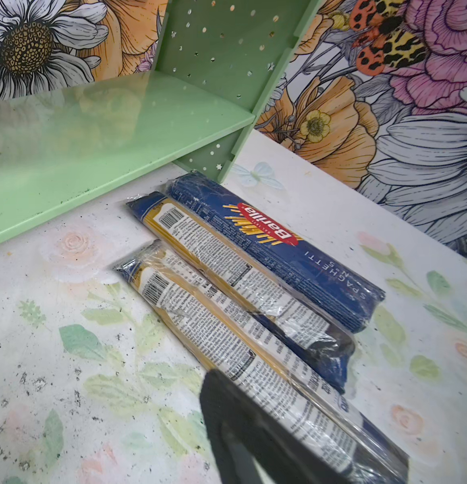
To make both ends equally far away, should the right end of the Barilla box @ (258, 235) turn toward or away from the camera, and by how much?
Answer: turn it 5 deg away from the camera
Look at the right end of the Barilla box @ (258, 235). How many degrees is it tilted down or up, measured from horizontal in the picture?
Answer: 35 deg down
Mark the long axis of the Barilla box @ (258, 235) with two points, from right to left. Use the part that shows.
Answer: (377, 317) and (174, 176)
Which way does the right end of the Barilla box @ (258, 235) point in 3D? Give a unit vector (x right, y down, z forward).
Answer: [0.77, 0.62, -0.12]
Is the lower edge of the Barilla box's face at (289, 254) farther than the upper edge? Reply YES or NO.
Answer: NO
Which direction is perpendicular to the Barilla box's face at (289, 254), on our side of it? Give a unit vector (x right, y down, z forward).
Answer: [0.30, -0.51, -0.81]
